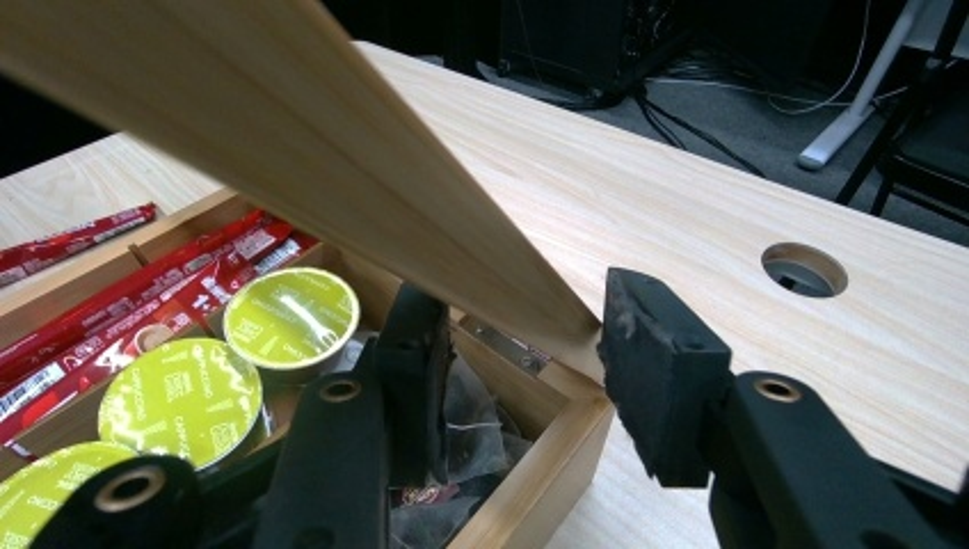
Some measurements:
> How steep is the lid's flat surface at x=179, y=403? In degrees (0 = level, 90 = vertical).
14 deg
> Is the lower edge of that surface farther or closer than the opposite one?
Closer
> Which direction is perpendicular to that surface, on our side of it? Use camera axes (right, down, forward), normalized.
[0.19, -0.59, -0.78]
